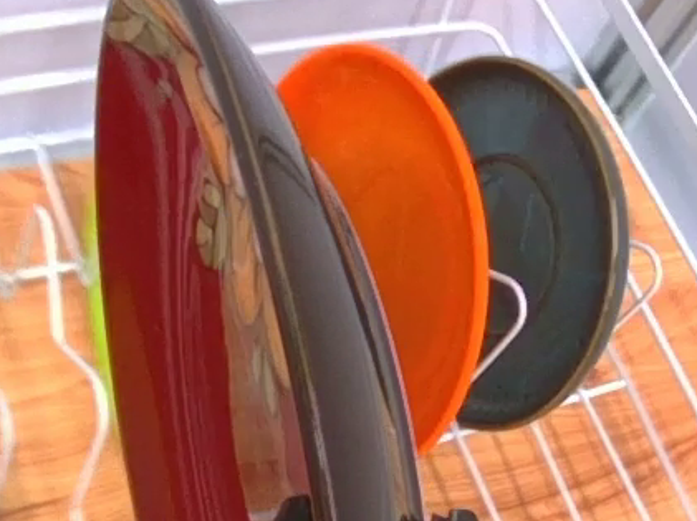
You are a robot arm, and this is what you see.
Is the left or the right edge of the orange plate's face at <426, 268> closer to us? the right edge
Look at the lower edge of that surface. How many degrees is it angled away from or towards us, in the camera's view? 2 deg towards us
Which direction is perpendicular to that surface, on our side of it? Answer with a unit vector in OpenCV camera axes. x=-0.86, y=-0.02, z=-0.50
